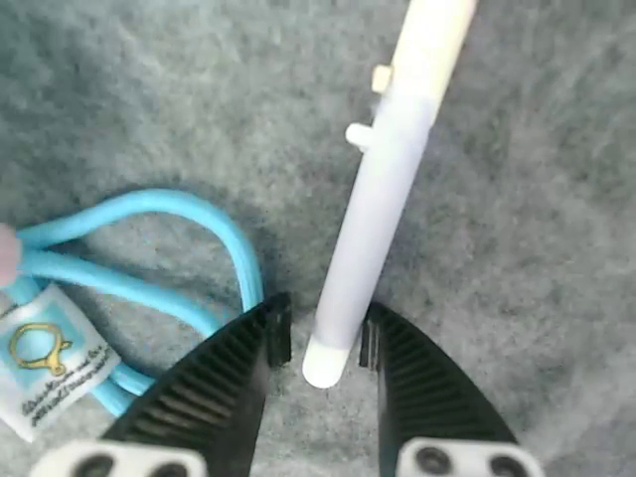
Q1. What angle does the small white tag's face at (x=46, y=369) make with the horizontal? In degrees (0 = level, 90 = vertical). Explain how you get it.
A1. Normal (right, down, forward): [0.57, 0.01, -0.82]
Up: [-0.03, 0.33, -0.94]
Result: 40 deg

